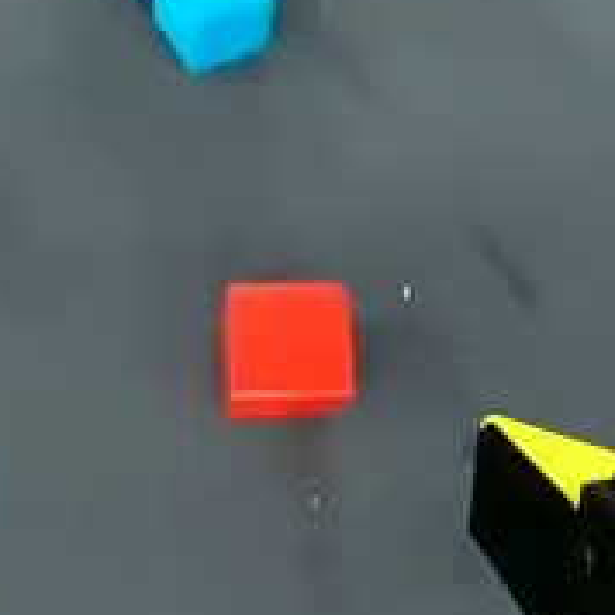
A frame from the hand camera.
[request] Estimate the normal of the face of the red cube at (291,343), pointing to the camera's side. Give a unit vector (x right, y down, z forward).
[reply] [0.17, -0.30, -0.94]
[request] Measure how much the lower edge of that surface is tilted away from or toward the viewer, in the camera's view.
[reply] 15° toward the viewer
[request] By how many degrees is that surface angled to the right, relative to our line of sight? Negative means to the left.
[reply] 9
